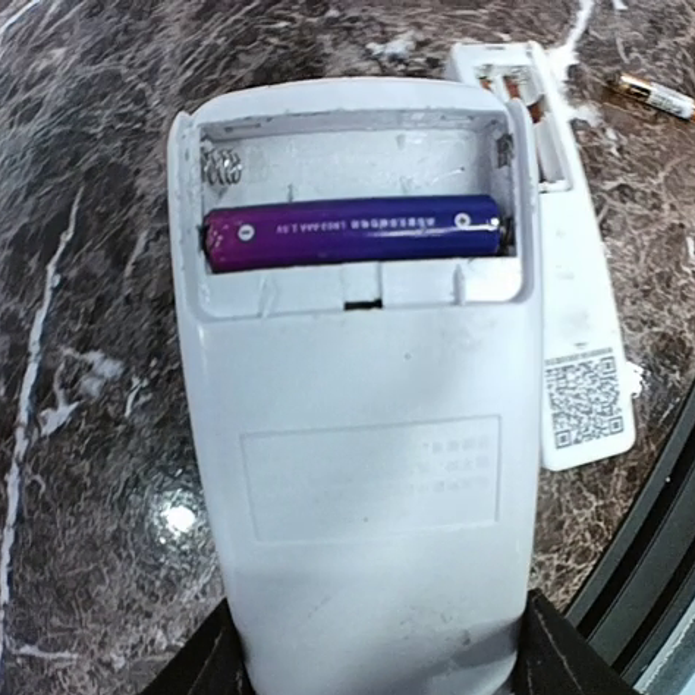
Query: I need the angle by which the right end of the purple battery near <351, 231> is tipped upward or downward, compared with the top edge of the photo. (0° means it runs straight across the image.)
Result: Up by 3°
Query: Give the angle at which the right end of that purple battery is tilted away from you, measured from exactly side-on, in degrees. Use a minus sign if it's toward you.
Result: 2
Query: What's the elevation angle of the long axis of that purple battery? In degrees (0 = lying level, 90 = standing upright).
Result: 1°
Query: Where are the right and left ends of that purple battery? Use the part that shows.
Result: <499, 226> and <204, 244>
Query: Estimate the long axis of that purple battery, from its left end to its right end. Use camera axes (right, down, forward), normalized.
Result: [1.00, -0.07, 0.01]
